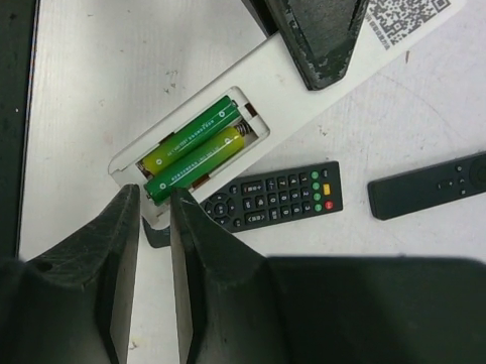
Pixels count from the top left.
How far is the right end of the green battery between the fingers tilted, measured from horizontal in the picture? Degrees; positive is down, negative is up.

-35

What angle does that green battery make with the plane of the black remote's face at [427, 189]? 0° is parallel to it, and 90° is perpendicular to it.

14 deg

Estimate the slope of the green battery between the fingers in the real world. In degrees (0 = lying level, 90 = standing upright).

12 deg

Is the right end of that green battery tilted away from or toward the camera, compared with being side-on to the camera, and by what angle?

toward by 3 deg

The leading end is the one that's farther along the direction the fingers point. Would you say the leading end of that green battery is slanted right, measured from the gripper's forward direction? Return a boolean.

true

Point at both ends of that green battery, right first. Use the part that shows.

[236, 104] and [144, 169]

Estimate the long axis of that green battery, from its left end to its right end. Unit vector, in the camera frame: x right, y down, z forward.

(0.82, -0.57, -0.01)

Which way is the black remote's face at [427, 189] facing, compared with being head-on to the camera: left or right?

right

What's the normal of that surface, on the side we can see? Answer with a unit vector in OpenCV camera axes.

(0.30, 0.04, -0.95)

